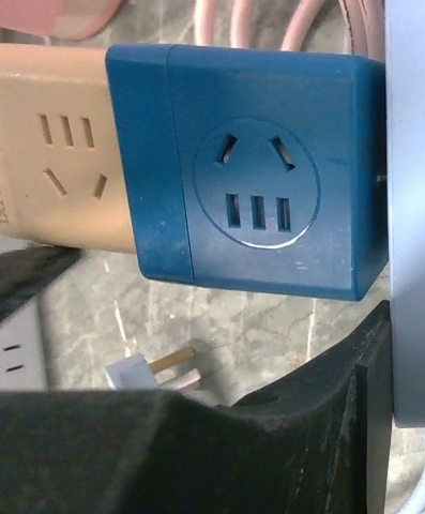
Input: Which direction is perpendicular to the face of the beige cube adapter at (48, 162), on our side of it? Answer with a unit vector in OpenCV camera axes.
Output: (-0.58, 0.31, -0.75)
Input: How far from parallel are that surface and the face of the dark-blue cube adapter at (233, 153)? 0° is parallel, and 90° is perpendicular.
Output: 3 degrees
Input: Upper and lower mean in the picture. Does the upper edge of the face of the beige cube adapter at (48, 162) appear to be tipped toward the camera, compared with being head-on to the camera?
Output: Yep
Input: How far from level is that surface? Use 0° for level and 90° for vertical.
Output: 15 degrees
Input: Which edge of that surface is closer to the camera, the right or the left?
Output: Right
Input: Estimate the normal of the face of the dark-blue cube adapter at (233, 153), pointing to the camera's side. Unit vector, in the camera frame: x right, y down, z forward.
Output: (-0.54, 0.30, -0.79)
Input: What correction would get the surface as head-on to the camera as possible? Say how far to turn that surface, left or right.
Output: Turn it 31 degrees right
